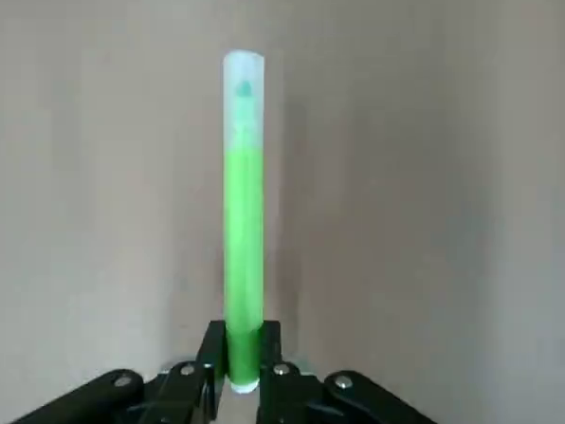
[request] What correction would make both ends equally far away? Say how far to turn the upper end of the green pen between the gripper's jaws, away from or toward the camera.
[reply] turn it away from the camera by 3 degrees
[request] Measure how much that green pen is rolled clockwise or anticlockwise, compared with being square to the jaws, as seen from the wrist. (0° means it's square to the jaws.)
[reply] clockwise by 1 degree
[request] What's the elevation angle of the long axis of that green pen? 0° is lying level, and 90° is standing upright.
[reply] 3 degrees
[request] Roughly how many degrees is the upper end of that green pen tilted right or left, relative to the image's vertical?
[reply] 0 degrees
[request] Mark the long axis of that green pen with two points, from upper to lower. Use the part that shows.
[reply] (244, 50) and (244, 392)
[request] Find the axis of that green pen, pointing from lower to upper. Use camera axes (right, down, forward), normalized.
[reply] (0.01, -1.00, -0.02)
